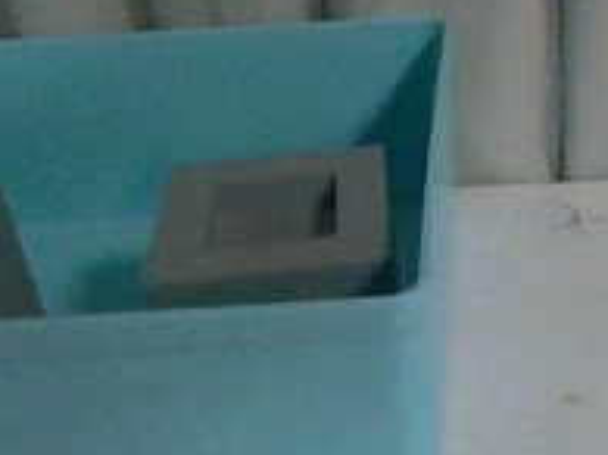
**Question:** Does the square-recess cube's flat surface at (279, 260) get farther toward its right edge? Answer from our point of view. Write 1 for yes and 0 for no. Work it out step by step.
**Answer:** Normal (right, down, forward): (-0.13, -0.82, -0.55)
Result: 0

